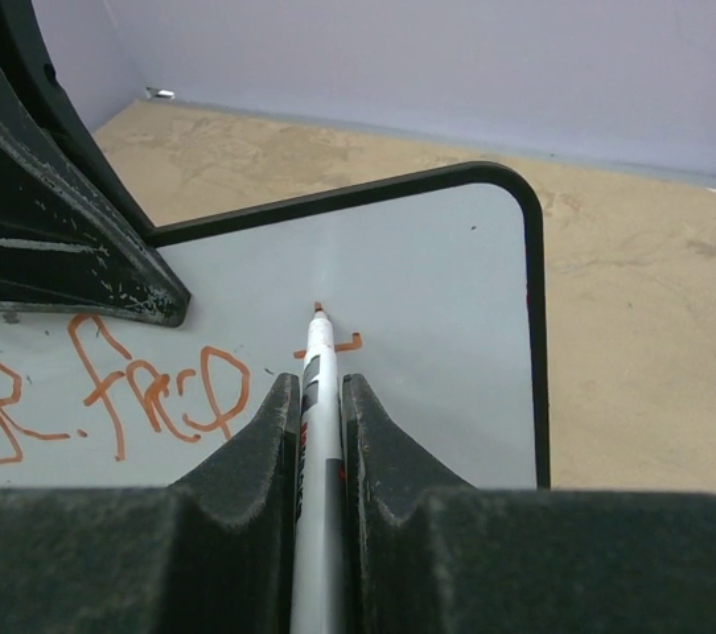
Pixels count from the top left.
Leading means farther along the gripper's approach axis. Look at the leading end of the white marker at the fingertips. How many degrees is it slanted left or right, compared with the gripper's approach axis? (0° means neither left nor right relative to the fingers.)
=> 1 degree left
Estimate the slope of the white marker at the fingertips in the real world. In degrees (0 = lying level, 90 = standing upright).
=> 27 degrees
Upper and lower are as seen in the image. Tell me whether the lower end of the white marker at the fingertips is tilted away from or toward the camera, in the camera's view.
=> toward the camera
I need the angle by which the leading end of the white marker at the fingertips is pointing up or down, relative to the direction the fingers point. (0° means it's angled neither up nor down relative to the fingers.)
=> 26 degrees down
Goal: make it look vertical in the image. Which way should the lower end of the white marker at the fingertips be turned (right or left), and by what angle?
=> 0 degrees
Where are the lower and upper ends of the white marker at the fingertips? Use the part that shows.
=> 322,632 and 320,303
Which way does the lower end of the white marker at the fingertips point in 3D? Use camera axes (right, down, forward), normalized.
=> x=0.06, y=0.34, z=-0.94
